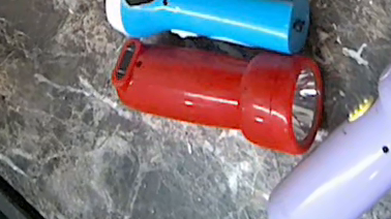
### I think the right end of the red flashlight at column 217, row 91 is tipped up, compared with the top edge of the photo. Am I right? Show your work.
Ends: right column 322, row 112; left column 113, row 71
Result: no

